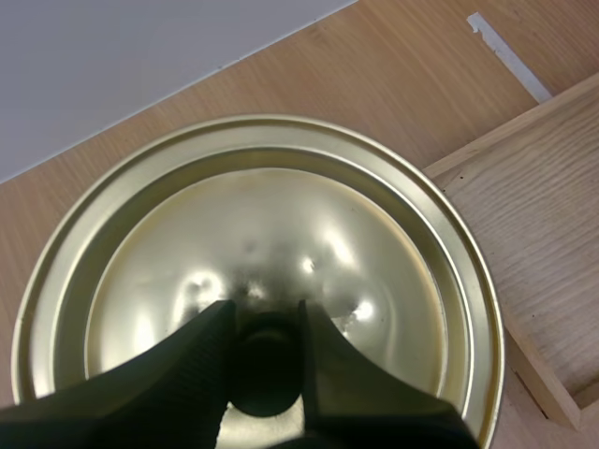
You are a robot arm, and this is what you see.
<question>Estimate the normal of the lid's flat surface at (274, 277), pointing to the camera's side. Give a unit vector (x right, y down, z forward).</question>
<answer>x=0.02, y=-0.12, z=-0.99</answer>
